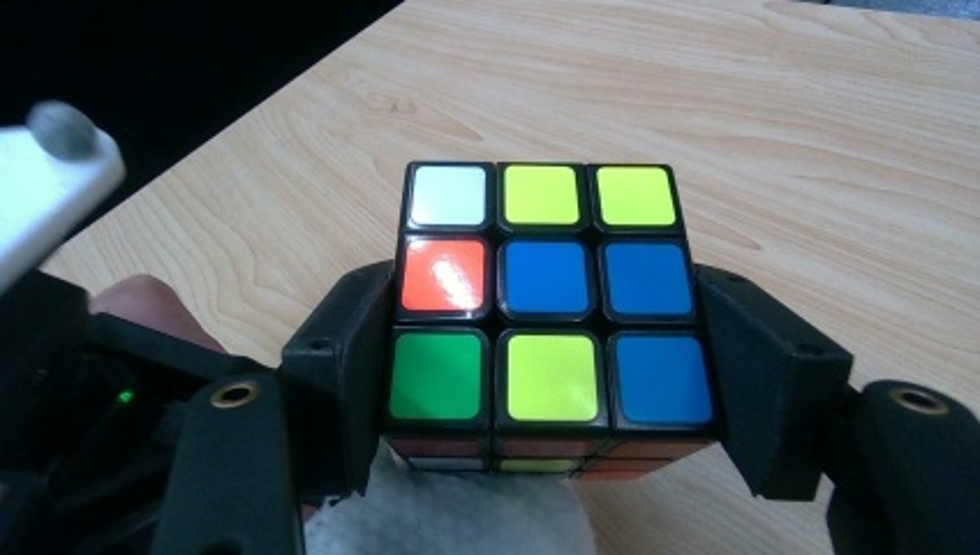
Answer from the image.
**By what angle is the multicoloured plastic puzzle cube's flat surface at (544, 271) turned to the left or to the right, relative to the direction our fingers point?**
Left by 1 degree.

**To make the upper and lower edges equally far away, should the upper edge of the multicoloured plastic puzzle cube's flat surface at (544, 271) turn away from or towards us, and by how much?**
Turn it towards us by 26 degrees.

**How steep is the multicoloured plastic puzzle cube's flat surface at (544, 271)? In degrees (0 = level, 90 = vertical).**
20 degrees.

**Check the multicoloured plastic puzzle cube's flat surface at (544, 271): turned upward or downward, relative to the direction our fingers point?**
Up.

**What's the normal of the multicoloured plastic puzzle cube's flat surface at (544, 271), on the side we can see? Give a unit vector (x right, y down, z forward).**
[-0.01, -0.42, -0.91]

